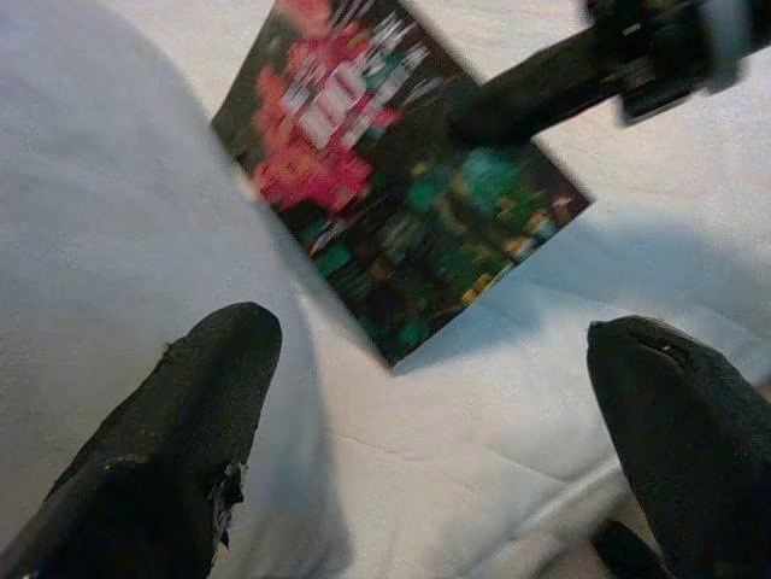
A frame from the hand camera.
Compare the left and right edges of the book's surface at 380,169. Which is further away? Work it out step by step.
Normal (right, down, forward): (-0.53, 0.21, -0.82)
Result: The left edge.
